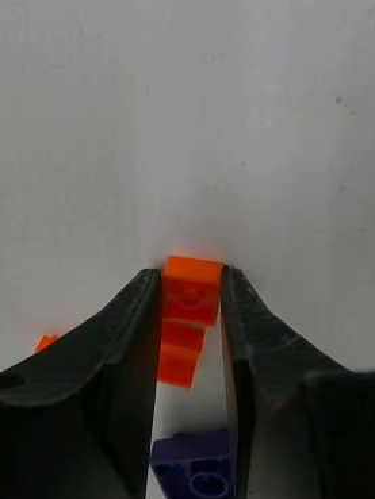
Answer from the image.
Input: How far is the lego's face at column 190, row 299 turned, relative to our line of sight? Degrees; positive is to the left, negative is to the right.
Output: 10
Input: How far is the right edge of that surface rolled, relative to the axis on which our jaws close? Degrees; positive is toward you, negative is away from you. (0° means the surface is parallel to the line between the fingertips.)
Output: 7
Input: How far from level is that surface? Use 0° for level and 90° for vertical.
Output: 3 degrees
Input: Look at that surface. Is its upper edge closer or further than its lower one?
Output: closer
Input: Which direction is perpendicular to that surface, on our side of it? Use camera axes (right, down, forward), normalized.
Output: x=-0.16, y=0.46, z=-0.88
